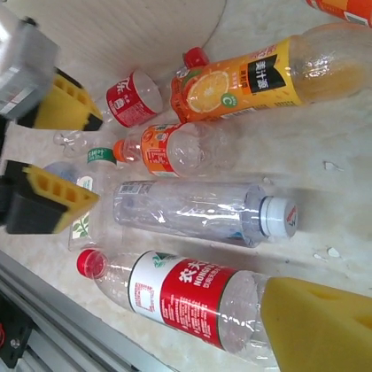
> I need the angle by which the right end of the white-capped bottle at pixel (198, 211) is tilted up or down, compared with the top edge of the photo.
down by 7 deg
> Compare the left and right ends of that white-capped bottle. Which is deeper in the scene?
the left end
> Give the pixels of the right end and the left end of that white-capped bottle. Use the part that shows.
(296, 223) and (113, 201)
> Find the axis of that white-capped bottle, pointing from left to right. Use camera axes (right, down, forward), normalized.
[0.87, 0.06, -0.49]
